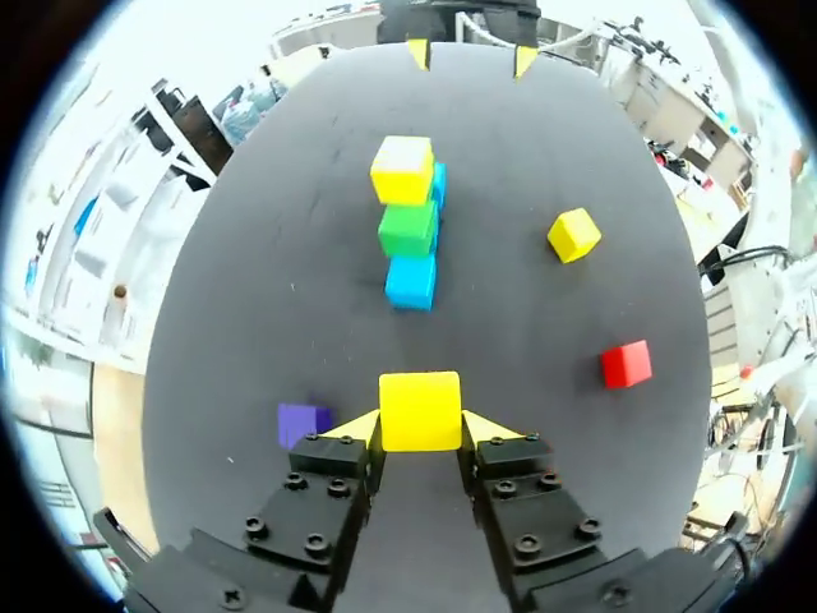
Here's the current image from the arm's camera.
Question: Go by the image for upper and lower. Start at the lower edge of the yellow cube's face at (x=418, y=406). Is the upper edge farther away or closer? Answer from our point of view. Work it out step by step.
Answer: Normal (right, down, forward): [-0.02, -0.70, -0.71]
Result: Farther away.

